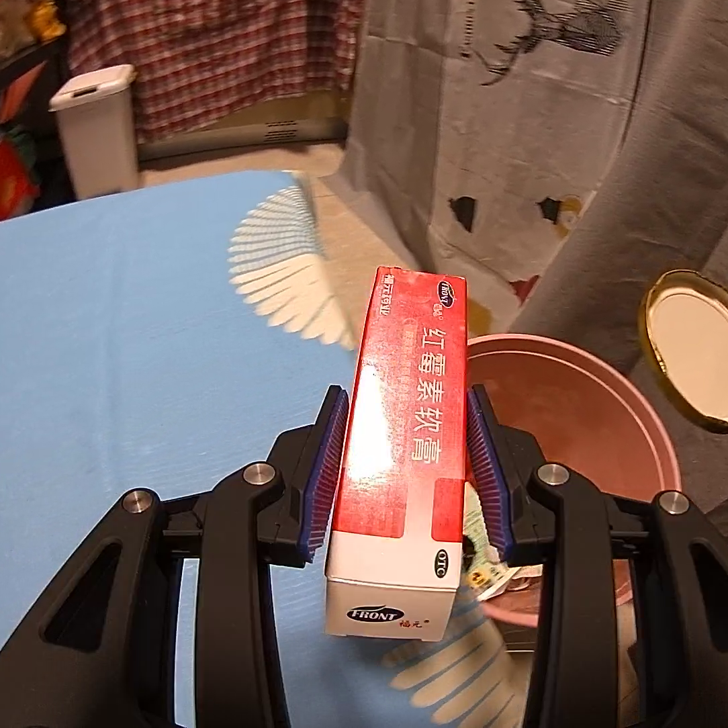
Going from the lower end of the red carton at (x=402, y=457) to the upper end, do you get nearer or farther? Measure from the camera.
Farther
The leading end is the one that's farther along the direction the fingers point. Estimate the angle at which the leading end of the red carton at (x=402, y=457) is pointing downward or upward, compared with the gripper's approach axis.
Upward by 32 degrees
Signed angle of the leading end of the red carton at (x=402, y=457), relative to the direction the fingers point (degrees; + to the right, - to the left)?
4
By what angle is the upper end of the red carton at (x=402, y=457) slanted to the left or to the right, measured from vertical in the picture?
To the right by 4 degrees
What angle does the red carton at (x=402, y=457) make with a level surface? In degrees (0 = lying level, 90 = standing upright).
5 degrees
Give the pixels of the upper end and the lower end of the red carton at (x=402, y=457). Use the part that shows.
(x=416, y=269) and (x=388, y=641)
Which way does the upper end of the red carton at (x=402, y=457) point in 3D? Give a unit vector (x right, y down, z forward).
(0.13, -0.84, 0.53)
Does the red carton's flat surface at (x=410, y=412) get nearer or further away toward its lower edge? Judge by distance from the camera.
Nearer
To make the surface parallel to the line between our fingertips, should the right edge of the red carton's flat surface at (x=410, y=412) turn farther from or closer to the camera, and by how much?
Turn it closer to the camera by 5 degrees
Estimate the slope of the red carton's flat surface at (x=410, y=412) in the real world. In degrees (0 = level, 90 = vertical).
7 degrees
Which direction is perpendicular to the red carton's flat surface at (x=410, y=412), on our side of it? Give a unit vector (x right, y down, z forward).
(0.02, -0.52, -0.85)
